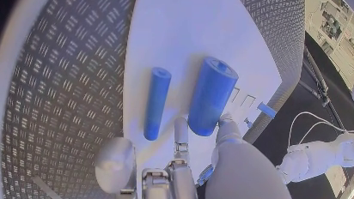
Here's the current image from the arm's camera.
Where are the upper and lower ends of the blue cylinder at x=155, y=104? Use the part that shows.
x=163, y=69 and x=149, y=140
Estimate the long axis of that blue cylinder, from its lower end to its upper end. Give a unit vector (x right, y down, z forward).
(0.31, -0.82, -0.48)
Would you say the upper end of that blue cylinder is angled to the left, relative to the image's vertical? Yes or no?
No.
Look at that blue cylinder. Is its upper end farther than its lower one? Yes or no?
No.
